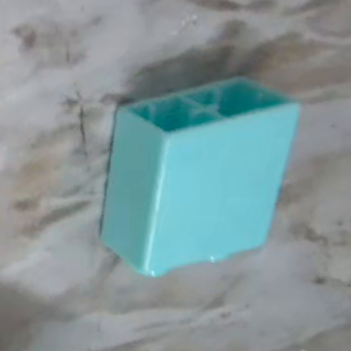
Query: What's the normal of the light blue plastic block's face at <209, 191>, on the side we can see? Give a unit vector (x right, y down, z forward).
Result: (0.63, 0.49, -0.61)
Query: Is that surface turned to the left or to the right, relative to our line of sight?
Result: right
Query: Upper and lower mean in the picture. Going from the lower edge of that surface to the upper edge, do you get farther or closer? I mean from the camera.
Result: closer
